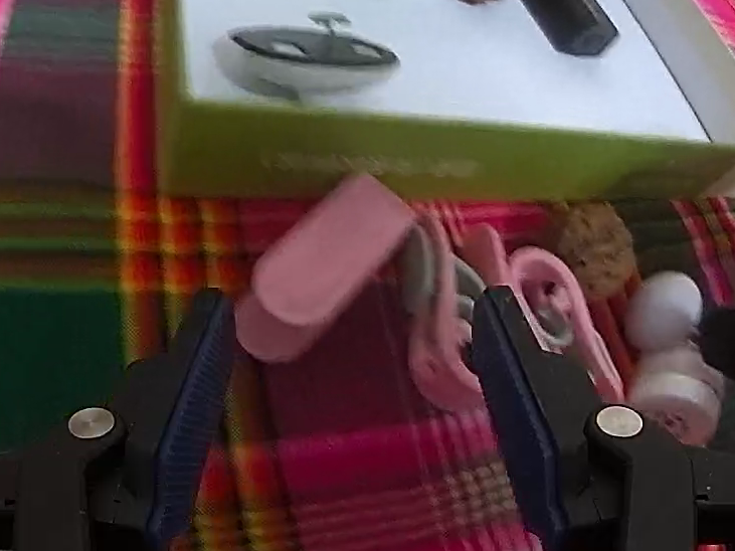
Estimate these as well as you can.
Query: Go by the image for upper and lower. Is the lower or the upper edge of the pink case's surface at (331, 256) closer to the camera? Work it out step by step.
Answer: Normal (right, down, forward): (0.31, -0.44, -0.84)
Result: the lower edge
